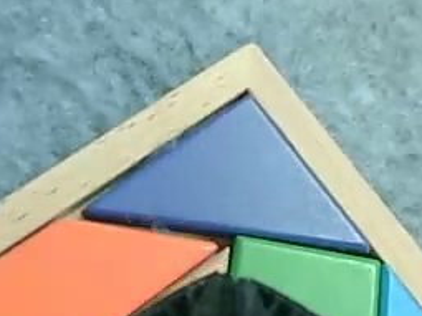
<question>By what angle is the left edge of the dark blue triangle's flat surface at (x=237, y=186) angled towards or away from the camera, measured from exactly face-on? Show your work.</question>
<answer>Normal (right, down, forward): [0.18, -0.32, -0.93]
Result: 13 degrees towards the camera</answer>
